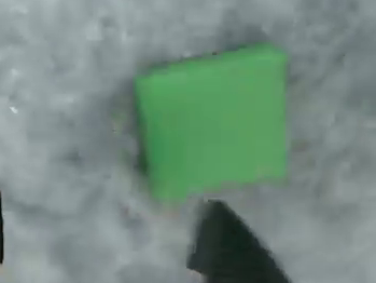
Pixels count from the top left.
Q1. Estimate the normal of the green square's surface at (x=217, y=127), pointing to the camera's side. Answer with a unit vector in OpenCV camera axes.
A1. x=0.25, y=0.38, z=-0.89

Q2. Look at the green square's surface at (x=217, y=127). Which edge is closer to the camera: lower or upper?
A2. Upper.

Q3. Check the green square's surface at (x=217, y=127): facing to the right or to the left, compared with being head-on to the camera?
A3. Right.

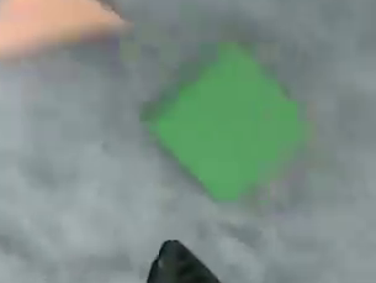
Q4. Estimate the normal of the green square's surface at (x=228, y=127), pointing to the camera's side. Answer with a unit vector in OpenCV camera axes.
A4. x=0.33, y=0.14, z=-0.93

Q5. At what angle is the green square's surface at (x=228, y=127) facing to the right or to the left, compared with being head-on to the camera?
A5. Right by 23°.

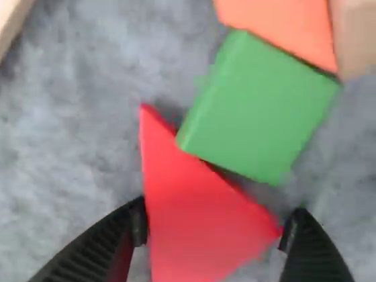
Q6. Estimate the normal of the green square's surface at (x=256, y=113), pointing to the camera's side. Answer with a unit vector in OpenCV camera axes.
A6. x=0.18, y=0.40, z=-0.90

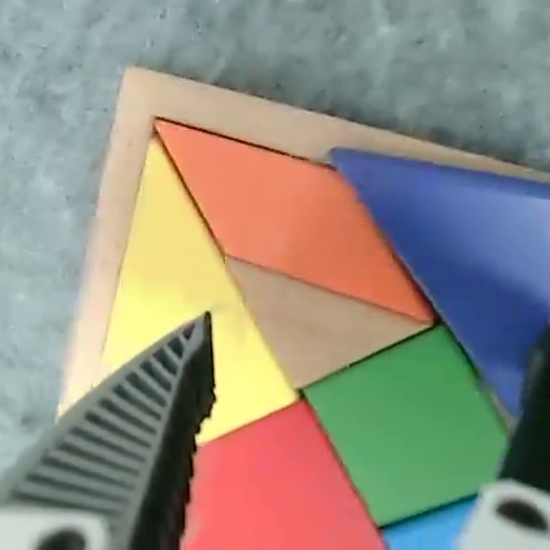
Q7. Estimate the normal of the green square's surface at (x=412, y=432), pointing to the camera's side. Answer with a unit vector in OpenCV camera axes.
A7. x=-0.23, y=0.22, z=-0.95

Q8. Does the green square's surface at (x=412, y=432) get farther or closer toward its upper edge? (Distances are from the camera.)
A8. Closer.

